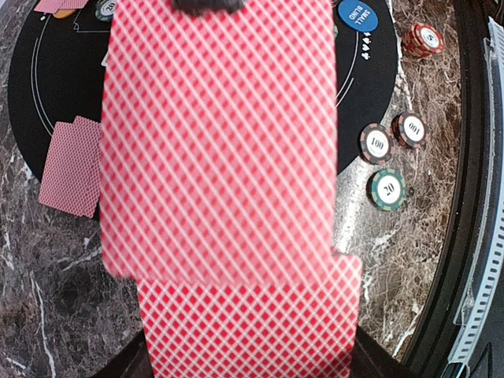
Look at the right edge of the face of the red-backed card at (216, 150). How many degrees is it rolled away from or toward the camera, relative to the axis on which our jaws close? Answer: 3 degrees away
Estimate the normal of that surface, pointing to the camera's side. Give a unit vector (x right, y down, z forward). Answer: [0.06, 0.10, -0.99]
